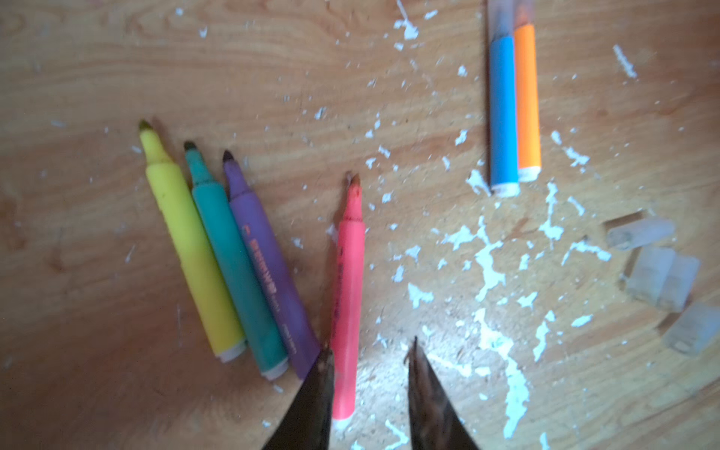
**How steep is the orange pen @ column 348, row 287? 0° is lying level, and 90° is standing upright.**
1°

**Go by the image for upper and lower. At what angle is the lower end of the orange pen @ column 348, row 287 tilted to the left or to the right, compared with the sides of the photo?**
left by 3°

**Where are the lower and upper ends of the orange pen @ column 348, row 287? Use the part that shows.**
column 341, row 429 and column 354, row 174

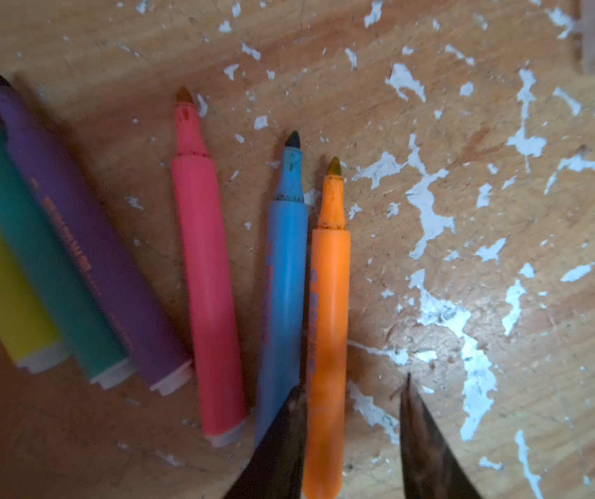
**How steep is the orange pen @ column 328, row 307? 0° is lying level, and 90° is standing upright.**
1°

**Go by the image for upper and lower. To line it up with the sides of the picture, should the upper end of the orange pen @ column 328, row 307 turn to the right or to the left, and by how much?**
turn it left by 2°

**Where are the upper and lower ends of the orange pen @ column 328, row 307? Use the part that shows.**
column 333, row 157 and column 322, row 498

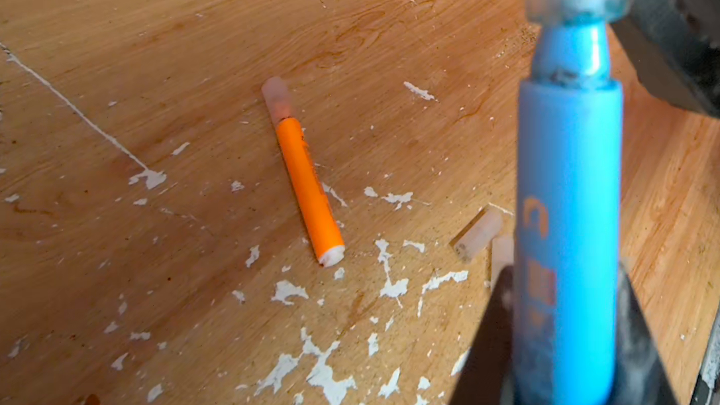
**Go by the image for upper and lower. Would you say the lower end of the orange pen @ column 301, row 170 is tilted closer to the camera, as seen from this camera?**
yes

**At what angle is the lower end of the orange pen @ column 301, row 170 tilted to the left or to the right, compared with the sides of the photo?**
right by 19°

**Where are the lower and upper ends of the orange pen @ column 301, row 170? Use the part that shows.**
column 333, row 265 and column 270, row 78

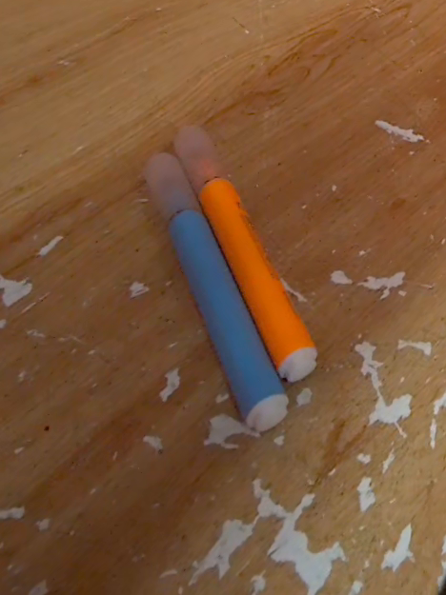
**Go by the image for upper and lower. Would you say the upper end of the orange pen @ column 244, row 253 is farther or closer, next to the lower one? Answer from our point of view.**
farther

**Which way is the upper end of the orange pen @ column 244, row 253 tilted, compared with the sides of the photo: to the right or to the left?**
left

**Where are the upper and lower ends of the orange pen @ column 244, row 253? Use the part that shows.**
column 183, row 128 and column 305, row 376

